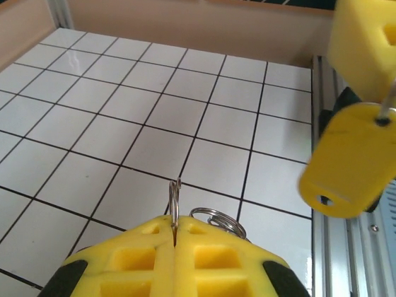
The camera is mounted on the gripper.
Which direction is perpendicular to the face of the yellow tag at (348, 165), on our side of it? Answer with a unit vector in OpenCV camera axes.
[-0.72, 0.34, -0.61]

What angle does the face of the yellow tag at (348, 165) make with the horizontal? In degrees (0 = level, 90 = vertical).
78 deg

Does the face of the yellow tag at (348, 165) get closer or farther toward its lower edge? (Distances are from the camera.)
farther

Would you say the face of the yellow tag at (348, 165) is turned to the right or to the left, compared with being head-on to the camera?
to the left

